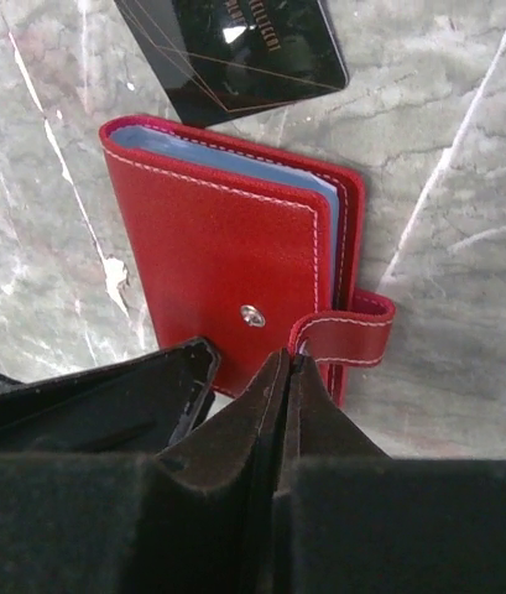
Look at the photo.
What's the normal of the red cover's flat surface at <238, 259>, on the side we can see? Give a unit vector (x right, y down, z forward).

x=-0.49, y=0.64, z=-0.59

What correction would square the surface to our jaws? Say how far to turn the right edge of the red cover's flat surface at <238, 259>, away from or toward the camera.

turn it 25 degrees away from the camera

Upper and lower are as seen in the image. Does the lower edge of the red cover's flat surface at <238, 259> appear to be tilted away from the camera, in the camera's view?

yes

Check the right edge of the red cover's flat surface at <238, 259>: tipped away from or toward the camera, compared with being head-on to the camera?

toward

